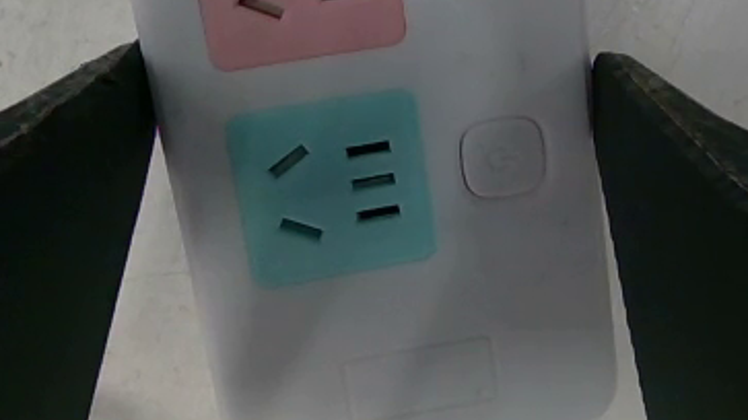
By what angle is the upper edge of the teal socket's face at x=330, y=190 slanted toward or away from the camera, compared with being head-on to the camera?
26° toward the camera
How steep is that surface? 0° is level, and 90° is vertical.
7°
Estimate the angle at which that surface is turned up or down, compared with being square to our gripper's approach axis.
39° up
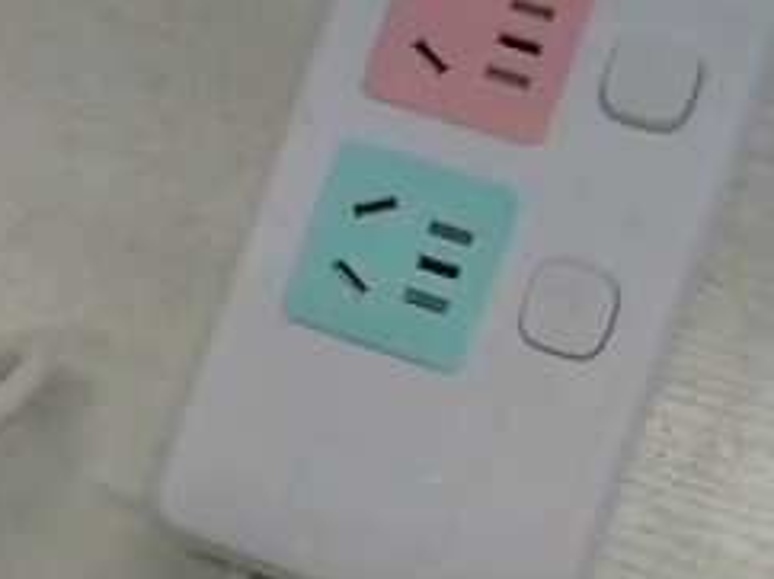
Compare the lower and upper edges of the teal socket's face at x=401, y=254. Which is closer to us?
The lower edge
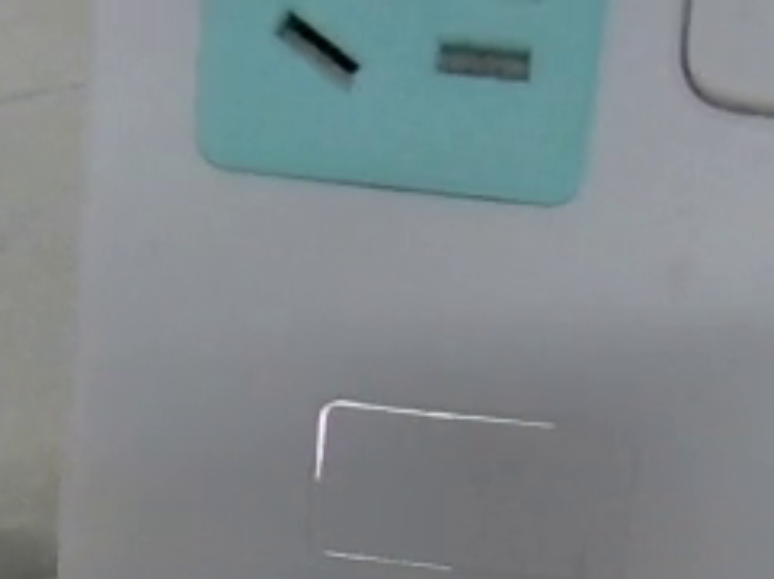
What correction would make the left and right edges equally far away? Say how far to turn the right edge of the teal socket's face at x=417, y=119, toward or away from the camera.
Turn it 7° away from the camera
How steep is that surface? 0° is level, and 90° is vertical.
3°
